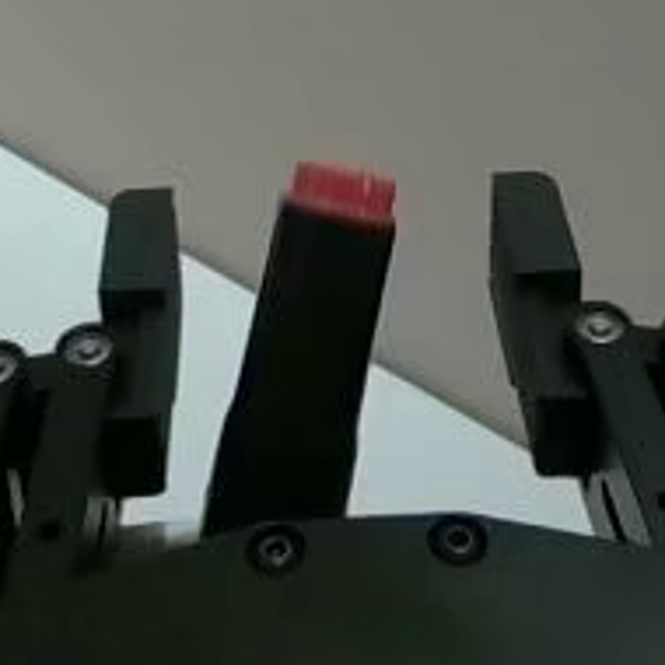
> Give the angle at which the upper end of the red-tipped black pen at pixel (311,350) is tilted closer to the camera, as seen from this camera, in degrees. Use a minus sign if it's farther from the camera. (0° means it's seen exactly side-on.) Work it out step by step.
Ends: upper (346,166); lower (272,549)
Axis, lower to upper (right, down, forward): (0.20, -0.97, -0.10)
Result: 7
